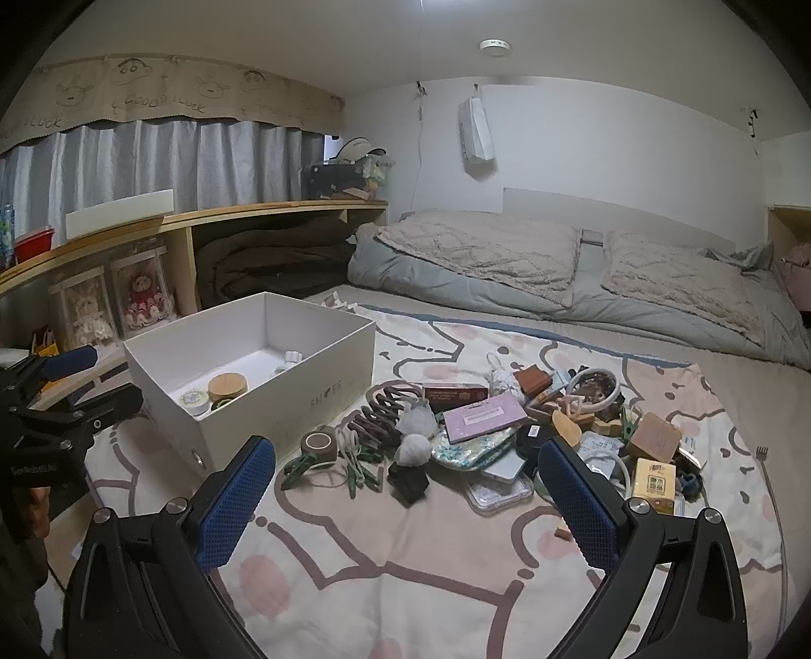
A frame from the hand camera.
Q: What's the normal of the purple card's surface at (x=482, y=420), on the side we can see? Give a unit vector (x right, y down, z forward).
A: [-0.29, -0.92, -0.25]
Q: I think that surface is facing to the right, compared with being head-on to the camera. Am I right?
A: no
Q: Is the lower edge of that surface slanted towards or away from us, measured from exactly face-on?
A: towards us
